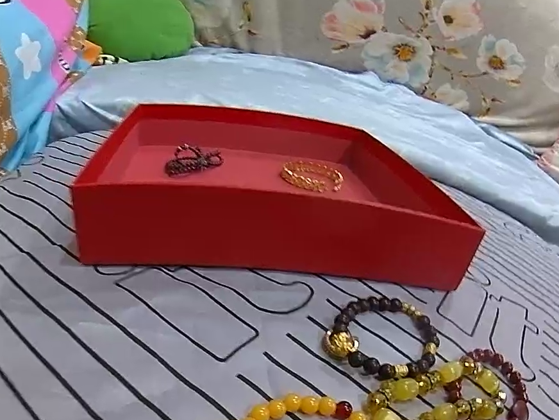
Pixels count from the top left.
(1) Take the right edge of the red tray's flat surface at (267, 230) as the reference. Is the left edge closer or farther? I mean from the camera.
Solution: closer
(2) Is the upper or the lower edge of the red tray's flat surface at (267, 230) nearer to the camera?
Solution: upper
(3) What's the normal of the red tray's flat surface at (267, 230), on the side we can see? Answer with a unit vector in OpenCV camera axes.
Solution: [0.15, 0.47, -0.87]
